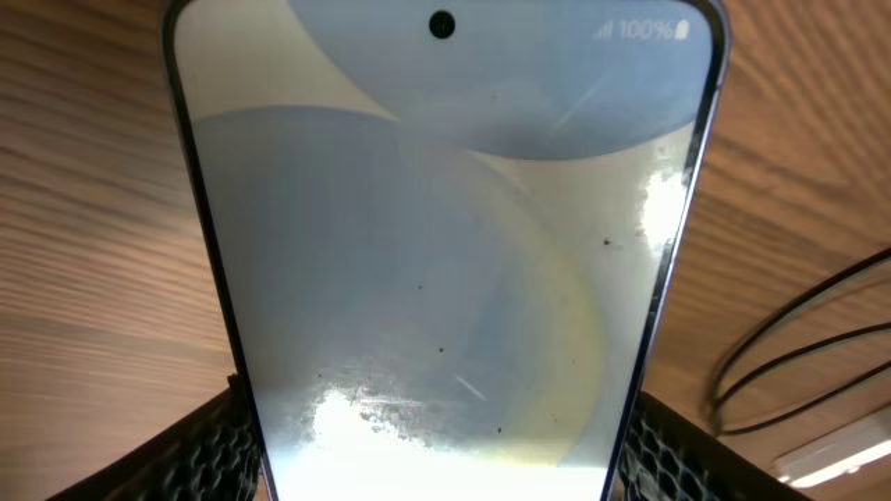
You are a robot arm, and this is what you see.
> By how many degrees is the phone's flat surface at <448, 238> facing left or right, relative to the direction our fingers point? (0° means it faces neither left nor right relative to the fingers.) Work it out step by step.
Normal (right, down, forward): (-0.02, 0.43, -0.90)
Fingers: (0.01, -0.44, 0.90)
Result: 1 degree left
